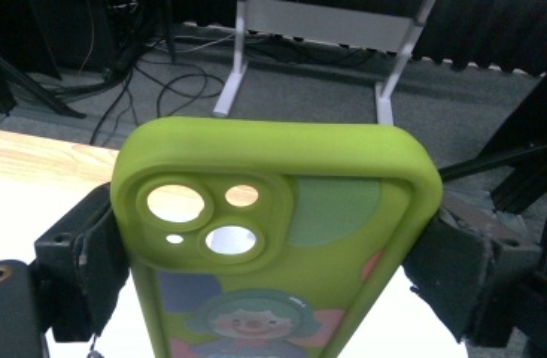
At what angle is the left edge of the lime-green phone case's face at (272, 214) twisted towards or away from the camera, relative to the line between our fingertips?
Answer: 0°
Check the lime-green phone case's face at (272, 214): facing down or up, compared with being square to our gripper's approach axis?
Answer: down
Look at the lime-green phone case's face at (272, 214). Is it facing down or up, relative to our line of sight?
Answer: down
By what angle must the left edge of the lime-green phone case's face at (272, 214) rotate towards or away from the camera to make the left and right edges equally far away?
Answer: turn it 8° away from the camera
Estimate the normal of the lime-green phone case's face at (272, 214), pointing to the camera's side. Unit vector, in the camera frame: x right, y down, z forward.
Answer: x=0.11, y=0.61, z=-0.78
